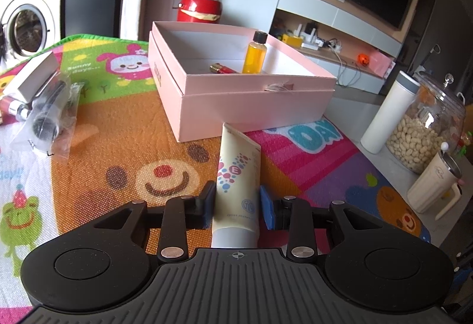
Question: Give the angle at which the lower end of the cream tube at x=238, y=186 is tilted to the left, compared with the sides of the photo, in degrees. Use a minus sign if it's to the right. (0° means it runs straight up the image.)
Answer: 2

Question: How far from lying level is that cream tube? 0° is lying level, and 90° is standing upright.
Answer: 6 degrees

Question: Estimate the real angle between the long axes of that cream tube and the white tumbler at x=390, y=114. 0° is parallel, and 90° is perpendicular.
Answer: 83 degrees

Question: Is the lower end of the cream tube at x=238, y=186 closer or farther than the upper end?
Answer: closer

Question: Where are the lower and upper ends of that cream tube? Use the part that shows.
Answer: x=235, y=248 and x=240, y=123

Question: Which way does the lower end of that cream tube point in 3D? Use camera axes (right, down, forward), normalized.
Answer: (-0.03, 0.64, -0.77)

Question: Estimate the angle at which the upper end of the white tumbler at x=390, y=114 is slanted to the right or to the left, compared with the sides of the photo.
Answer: 31 degrees to the right

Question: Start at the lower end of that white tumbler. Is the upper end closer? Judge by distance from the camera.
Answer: yep

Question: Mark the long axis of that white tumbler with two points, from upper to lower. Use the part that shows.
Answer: x=411, y=76 and x=366, y=150

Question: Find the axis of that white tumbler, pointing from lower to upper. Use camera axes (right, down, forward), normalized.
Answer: (0.20, -0.66, -0.72)

